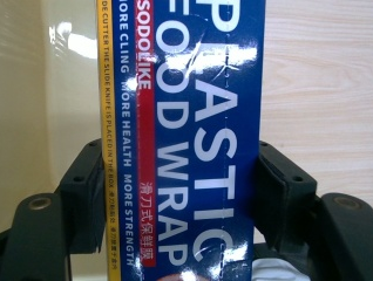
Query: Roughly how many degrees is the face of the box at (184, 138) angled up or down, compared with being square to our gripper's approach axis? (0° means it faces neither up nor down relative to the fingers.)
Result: up by 11 deg
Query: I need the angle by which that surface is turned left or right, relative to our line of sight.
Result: right by 12 deg
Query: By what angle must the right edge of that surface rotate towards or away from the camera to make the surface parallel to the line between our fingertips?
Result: turn it towards the camera by 4 deg
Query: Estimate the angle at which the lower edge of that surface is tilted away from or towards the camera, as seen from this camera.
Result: away by 7 deg
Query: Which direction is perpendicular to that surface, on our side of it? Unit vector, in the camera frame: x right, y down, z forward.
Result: [0.21, 0.12, -0.97]
